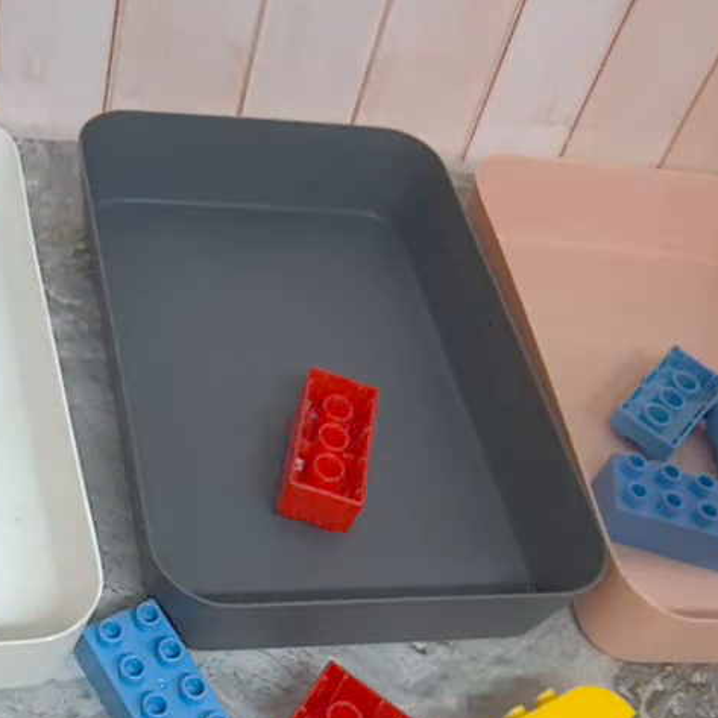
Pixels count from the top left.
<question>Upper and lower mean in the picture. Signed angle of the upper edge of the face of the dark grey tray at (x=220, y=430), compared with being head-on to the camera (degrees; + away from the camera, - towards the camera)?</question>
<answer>44</answer>
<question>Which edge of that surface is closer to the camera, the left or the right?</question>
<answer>the left edge</answer>
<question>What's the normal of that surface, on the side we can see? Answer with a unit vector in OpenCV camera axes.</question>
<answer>(0.31, -0.71, -0.63)</answer>
